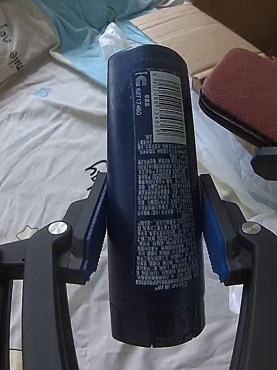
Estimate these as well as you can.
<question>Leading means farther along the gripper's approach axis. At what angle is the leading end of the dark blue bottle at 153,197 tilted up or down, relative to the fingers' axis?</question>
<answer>Up by 55 deg.</answer>
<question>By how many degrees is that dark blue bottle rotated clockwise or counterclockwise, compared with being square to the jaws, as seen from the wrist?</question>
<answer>Counterclockwise by 2 deg.</answer>
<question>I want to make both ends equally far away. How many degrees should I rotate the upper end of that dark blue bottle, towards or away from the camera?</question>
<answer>Turn it towards the camera by 2 deg.</answer>
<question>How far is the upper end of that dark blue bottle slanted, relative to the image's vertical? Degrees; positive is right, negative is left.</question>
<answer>-1</answer>
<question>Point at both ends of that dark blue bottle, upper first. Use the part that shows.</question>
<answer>150,45 and 156,347</answer>
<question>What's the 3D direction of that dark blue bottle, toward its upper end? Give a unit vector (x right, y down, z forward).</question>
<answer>(-0.01, -1.00, 0.07)</answer>
